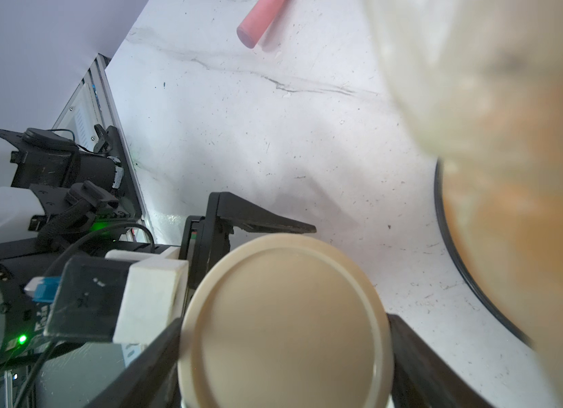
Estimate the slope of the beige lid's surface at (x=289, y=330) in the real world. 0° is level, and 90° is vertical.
24 deg.
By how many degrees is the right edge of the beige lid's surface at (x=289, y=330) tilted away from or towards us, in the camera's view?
Towards us by 3 deg.
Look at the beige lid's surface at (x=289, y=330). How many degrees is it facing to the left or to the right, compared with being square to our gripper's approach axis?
To the left by 4 deg.
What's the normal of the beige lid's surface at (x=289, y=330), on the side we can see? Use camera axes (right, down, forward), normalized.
[-0.07, -0.08, -0.99]
